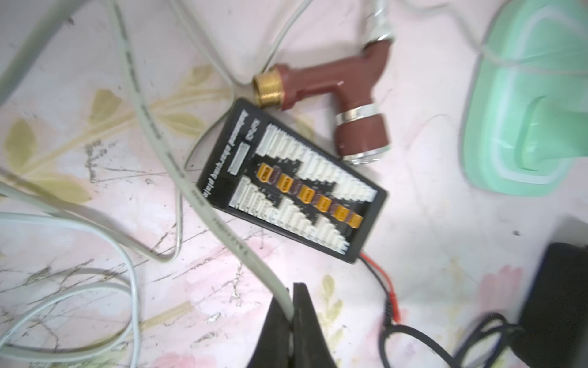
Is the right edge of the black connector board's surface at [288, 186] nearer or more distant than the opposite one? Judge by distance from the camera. More distant.
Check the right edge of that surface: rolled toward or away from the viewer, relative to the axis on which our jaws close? Away.
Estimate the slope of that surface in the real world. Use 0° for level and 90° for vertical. 0°.
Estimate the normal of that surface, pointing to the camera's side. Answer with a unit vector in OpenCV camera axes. x=0.34, y=0.22, z=-0.91
